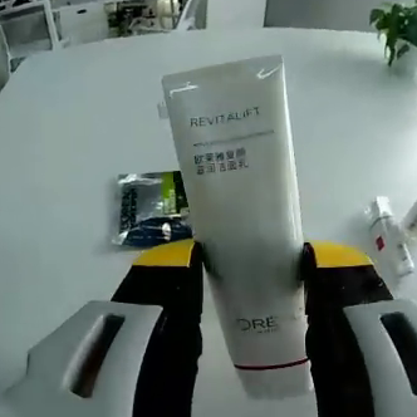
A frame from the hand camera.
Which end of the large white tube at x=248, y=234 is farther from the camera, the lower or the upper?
Lower

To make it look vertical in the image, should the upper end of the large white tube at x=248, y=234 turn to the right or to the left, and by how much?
Turn it 11° right

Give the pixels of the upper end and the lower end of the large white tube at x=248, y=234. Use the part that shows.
x=218, y=63 and x=283, y=397

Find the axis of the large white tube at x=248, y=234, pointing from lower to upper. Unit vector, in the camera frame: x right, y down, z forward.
[-0.19, -0.93, -0.31]

